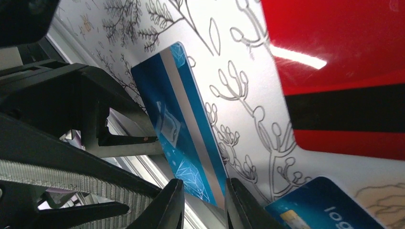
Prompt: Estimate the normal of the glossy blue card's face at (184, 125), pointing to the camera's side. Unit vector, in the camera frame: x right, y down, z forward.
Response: x=-0.69, y=0.38, z=-0.61

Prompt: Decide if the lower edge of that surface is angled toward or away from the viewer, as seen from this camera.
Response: Away from the viewer

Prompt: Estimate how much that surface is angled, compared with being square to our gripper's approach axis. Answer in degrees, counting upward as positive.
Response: -6

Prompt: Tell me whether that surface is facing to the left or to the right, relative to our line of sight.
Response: To the left

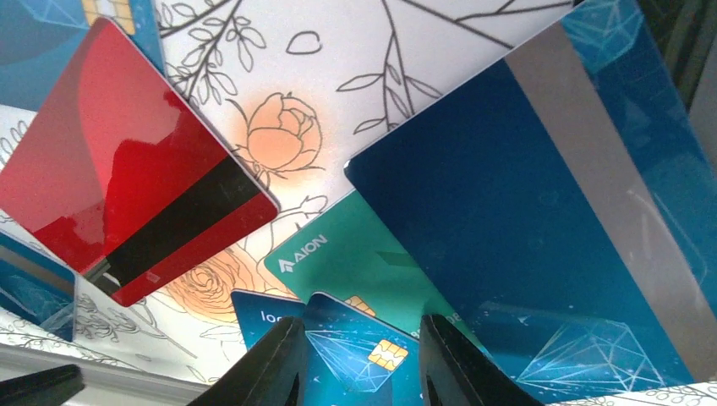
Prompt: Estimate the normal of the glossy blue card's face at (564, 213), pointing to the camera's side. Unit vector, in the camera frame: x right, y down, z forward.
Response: x=-0.24, y=0.50, z=-0.83

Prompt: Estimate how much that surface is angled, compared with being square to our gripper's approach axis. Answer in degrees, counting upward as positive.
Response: -6

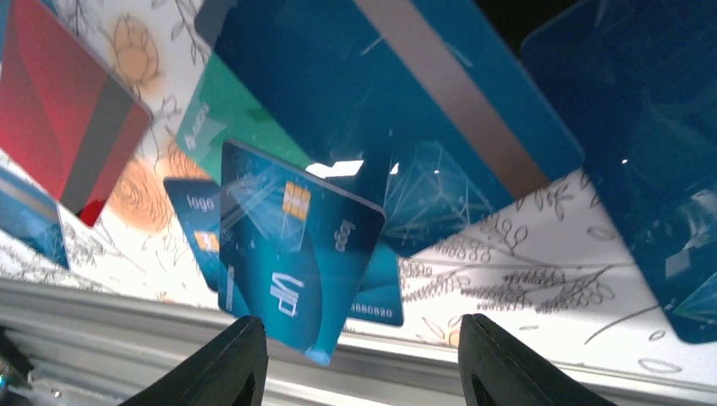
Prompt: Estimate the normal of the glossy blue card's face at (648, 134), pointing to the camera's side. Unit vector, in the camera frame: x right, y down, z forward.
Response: x=-0.35, y=0.48, z=-0.80

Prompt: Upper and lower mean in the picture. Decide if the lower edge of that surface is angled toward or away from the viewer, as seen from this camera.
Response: Away from the viewer

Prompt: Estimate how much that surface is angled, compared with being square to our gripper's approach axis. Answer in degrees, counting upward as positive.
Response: -6

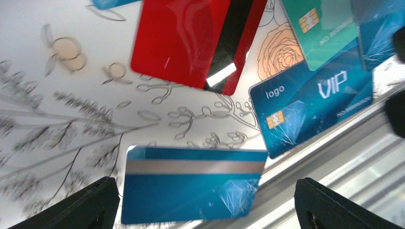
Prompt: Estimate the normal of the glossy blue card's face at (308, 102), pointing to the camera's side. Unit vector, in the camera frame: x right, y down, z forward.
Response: x=0.28, y=0.36, z=-0.89

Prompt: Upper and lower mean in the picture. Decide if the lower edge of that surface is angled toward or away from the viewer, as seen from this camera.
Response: Away from the viewer

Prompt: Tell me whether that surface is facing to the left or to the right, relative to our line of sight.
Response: To the right

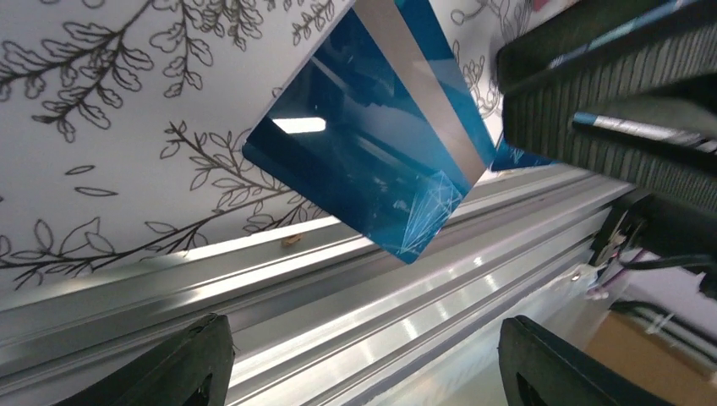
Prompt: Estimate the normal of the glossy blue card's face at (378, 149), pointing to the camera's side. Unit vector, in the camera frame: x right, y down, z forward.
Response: x=0.60, y=0.47, z=-0.65

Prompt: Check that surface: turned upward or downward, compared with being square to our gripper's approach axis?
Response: Downward

